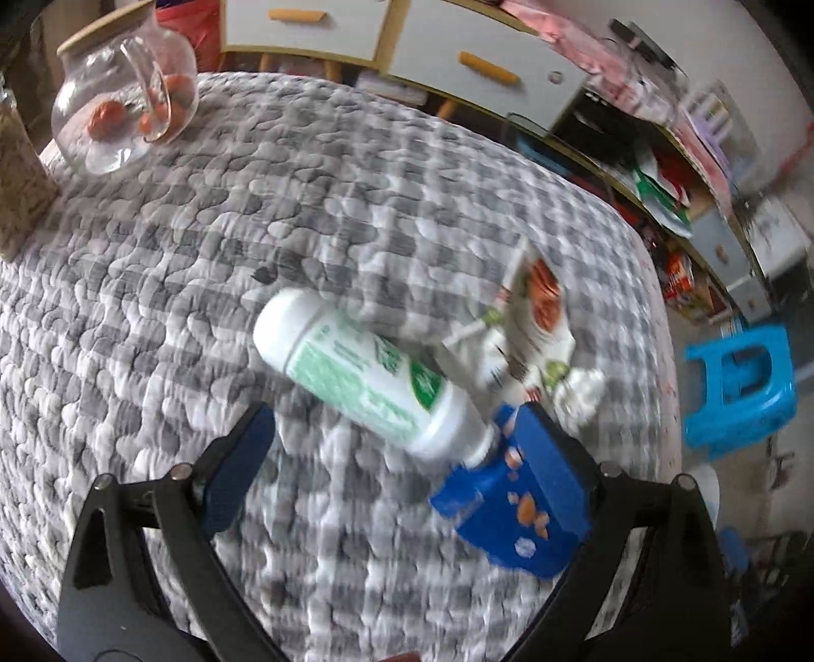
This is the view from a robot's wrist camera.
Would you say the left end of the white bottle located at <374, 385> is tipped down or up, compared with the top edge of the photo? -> up
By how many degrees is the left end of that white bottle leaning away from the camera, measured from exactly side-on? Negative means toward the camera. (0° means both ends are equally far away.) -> -5
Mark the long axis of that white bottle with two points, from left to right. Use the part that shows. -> <262, 309> and <490, 454>
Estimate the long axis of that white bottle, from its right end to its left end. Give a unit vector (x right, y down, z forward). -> x=-0.84, y=-0.54, z=-0.06
